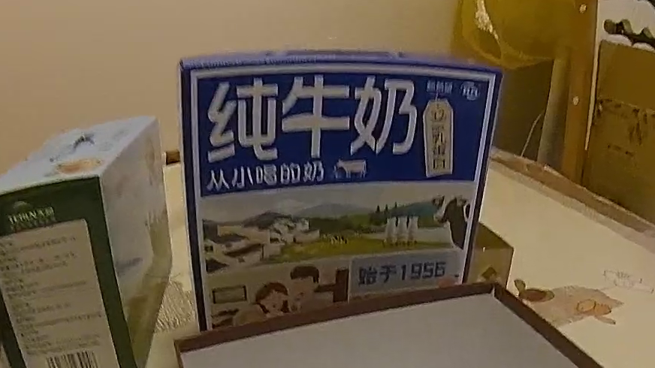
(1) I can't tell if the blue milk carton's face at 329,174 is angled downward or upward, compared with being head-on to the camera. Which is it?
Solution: down
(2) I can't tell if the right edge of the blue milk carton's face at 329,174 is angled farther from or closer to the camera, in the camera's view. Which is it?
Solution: farther
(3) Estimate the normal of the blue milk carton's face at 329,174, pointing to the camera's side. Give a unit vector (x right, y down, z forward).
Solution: (0.26, 0.27, -0.93)
